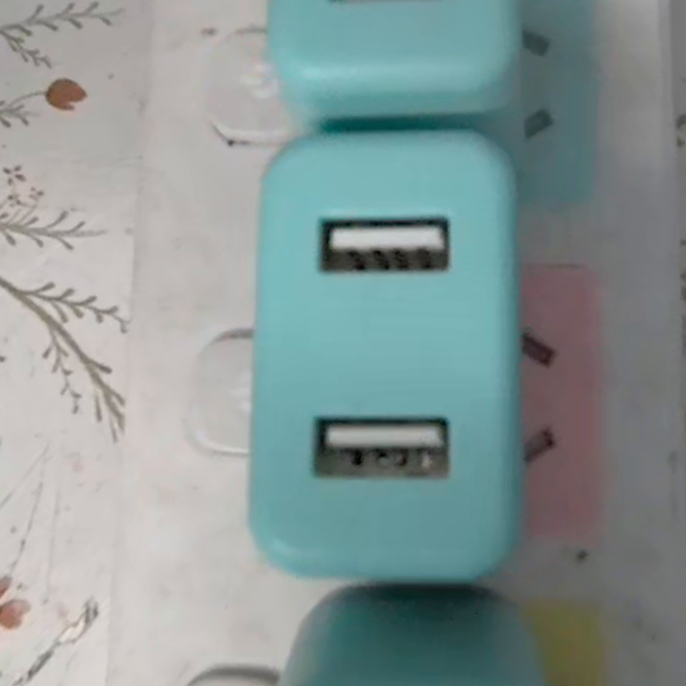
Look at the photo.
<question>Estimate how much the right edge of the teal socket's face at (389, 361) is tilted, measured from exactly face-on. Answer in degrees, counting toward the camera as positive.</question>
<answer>6</answer>
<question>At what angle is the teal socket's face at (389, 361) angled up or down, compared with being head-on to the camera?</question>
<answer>Up by 7 degrees.</answer>
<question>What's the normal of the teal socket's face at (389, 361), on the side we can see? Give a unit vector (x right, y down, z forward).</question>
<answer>[-0.14, -0.13, -0.98]</answer>
